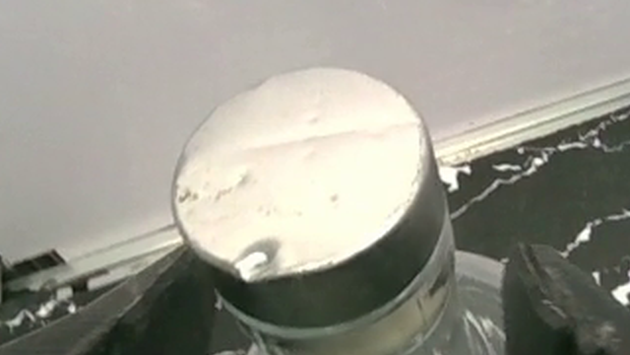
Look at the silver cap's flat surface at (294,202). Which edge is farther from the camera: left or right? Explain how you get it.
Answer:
Normal (right, down, forward): x=-0.24, y=-0.61, z=-0.76
Result: the left edge
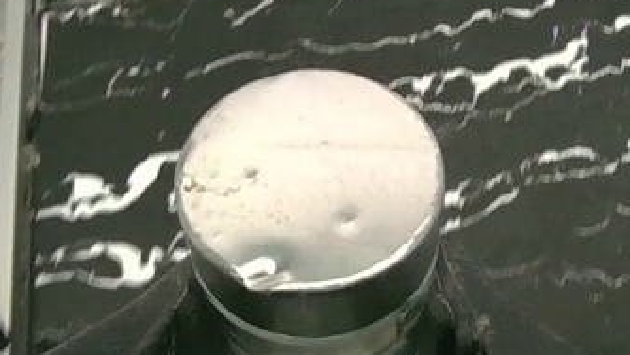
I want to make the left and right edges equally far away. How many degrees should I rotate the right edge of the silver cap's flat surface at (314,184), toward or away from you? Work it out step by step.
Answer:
Normal (right, down, forward): x=-0.10, y=-0.49, z=-0.86
Result: turn it away from me by 7 degrees
